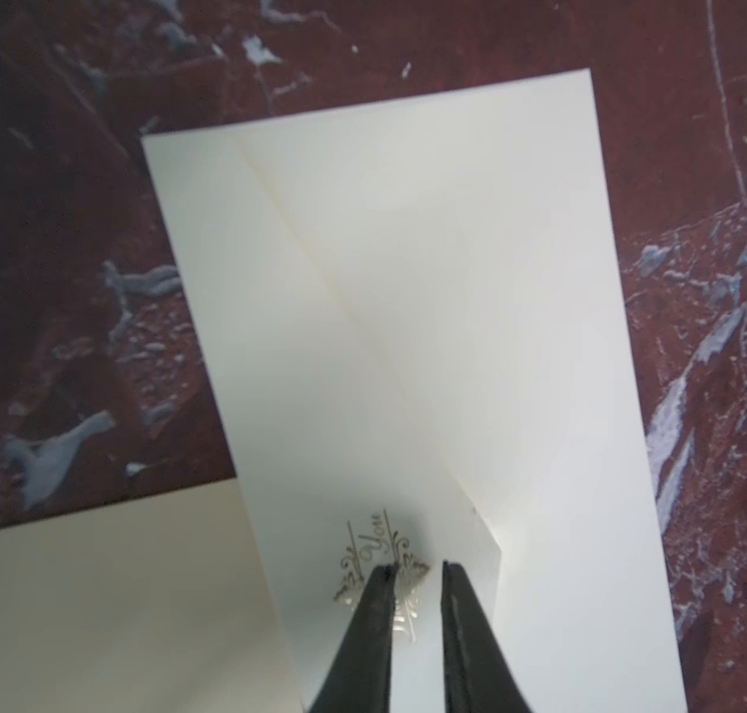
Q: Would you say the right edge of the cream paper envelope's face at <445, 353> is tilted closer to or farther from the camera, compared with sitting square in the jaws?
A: Farther.
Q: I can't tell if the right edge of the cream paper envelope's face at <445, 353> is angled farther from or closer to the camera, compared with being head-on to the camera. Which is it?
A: Farther.
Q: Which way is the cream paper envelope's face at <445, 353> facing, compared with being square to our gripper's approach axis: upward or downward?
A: Up.
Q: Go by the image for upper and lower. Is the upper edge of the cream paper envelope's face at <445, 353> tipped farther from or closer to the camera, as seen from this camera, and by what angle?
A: Closer by 5°.
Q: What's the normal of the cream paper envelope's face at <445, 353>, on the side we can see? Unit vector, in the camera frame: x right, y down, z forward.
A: x=0.08, y=0.08, z=-0.99
